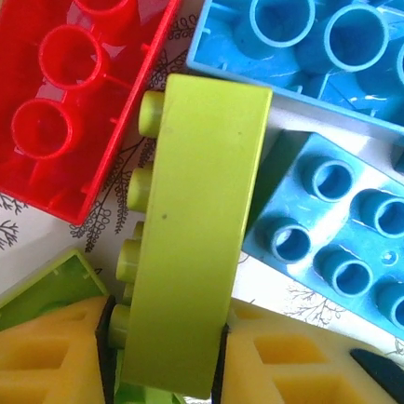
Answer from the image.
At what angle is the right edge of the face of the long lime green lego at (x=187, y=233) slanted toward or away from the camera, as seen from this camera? 3 degrees away from the camera
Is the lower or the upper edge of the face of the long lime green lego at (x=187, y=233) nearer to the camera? The upper edge
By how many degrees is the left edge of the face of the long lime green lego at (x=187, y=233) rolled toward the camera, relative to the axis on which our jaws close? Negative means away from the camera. -2
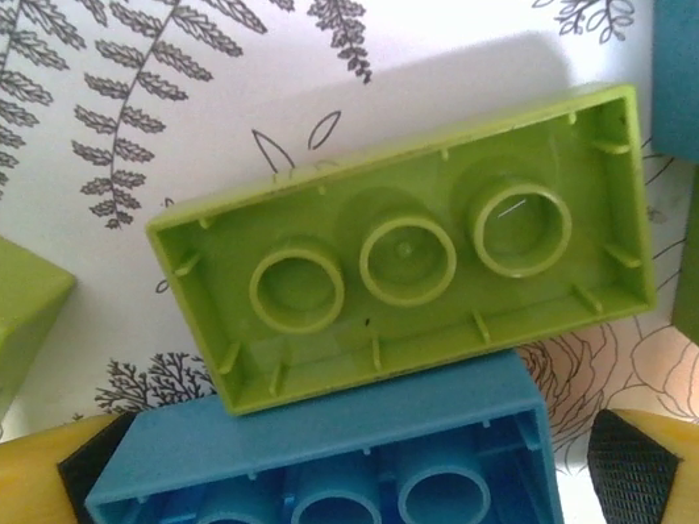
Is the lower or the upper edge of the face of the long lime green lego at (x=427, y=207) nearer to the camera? The upper edge
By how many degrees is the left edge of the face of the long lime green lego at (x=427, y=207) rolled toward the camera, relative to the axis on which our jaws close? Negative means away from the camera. 1
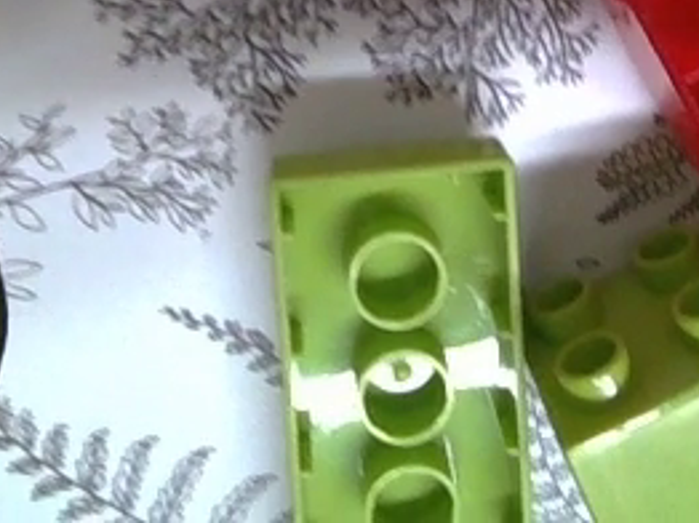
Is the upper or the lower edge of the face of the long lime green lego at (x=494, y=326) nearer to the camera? The upper edge
